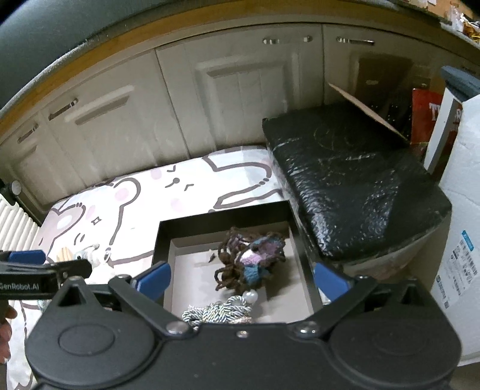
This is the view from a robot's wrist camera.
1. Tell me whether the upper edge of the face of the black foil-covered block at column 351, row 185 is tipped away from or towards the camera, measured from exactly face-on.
Away.
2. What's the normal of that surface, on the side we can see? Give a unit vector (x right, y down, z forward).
(-0.24, -0.65, -0.72)
